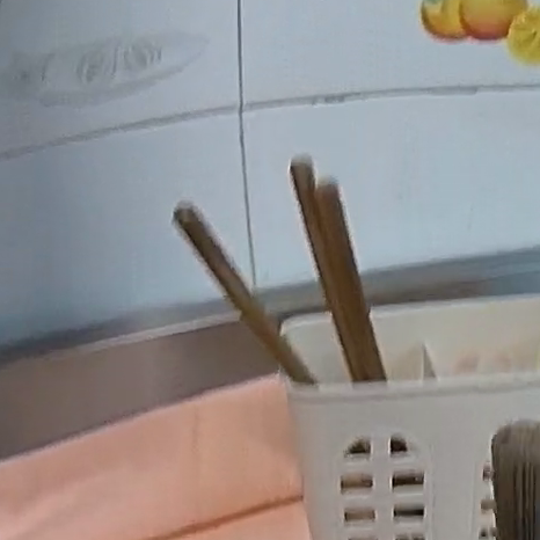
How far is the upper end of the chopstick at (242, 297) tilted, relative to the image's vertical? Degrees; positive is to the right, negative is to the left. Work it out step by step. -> Ends: upper (178, 205); lower (308, 389)
Result: -35
